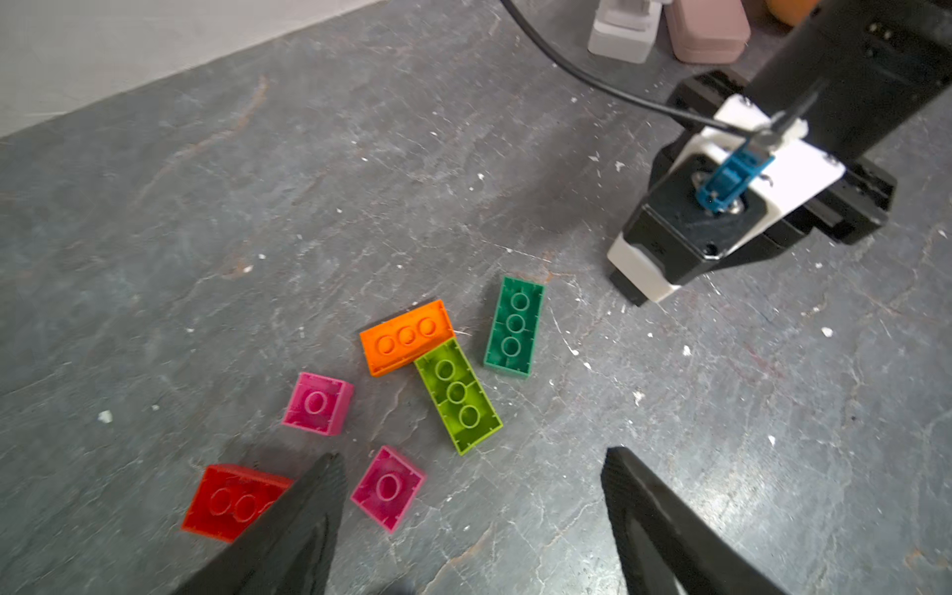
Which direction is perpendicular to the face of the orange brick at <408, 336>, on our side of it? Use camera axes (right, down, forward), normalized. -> [0.05, -0.28, -0.96]
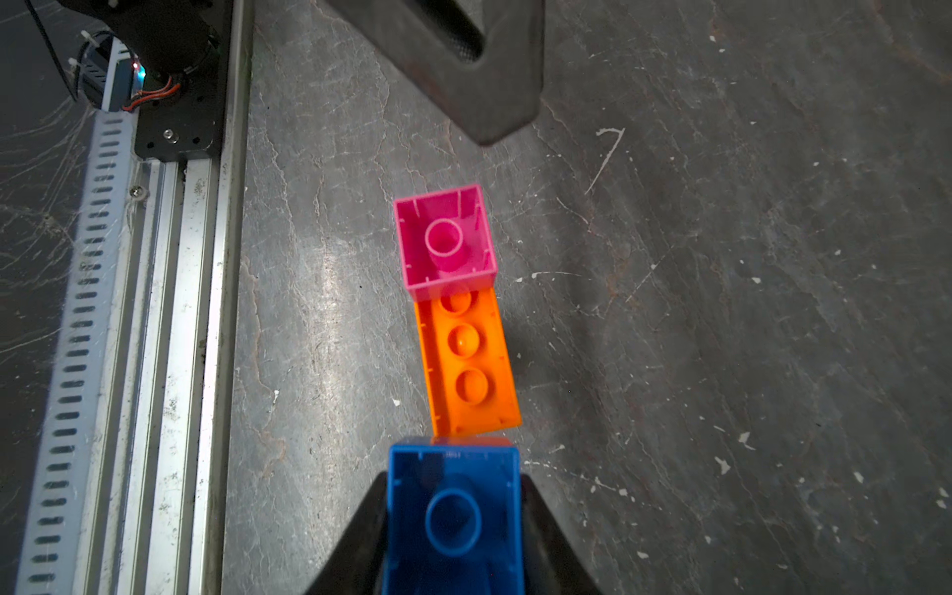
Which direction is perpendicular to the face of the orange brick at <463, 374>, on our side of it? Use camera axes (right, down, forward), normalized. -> [0.05, -0.14, -0.99]
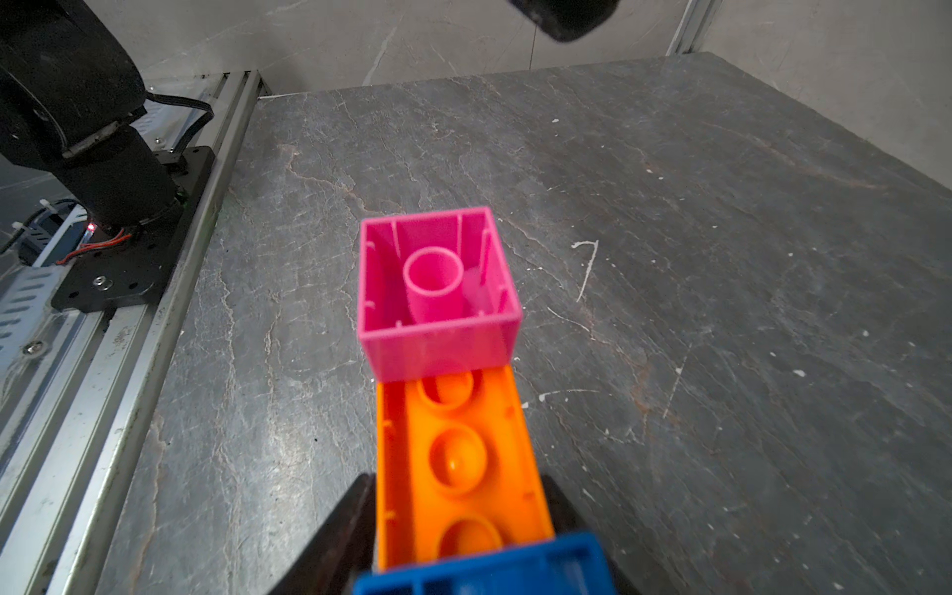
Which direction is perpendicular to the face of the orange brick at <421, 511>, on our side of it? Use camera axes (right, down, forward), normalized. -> [0.06, -0.57, -0.82]
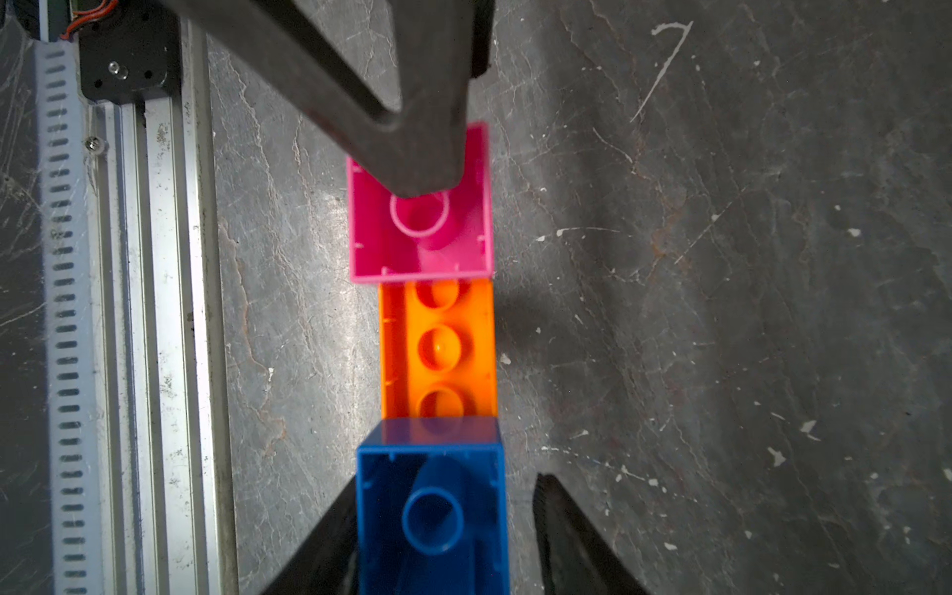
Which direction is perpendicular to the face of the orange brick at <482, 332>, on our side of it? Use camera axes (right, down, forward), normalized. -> [-0.12, 0.00, -0.99]
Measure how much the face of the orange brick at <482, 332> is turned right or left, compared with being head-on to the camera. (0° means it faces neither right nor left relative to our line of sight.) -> 6° left
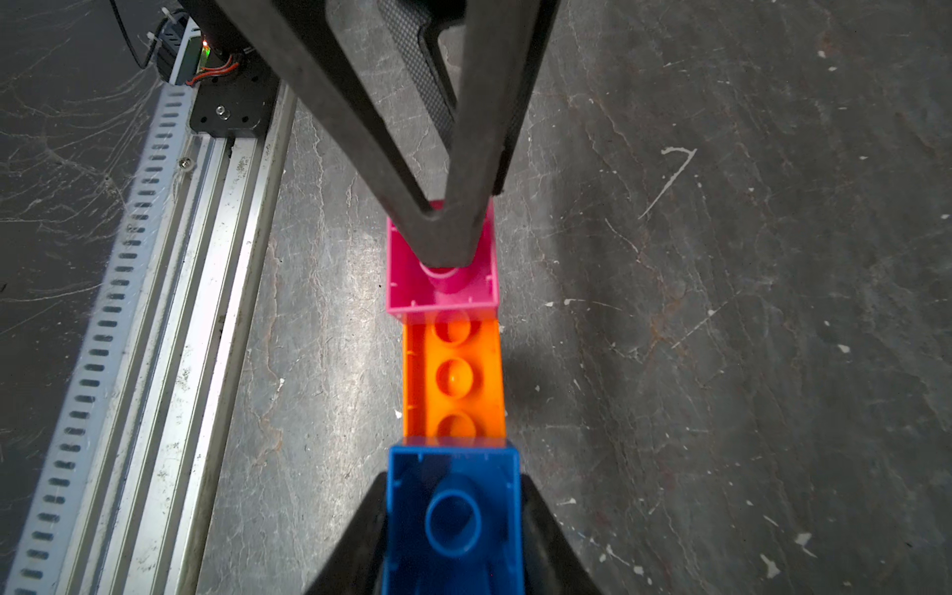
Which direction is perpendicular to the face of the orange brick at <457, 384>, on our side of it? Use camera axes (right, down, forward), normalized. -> [-0.06, -0.23, -0.97]
